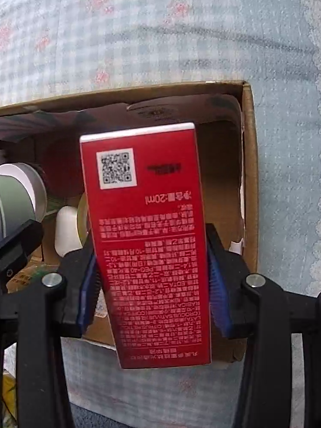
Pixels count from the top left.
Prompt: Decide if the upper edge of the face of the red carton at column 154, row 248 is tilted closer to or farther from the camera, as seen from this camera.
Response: closer to the camera

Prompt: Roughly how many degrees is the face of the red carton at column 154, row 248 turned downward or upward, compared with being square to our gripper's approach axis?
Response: 13° upward

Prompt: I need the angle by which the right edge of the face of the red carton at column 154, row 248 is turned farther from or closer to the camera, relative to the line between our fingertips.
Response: 2° closer to the camera

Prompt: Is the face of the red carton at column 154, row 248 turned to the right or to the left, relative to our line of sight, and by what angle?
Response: 1° to the left

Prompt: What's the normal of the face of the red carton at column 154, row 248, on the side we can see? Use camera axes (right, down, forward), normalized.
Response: (0.00, 0.23, -0.97)

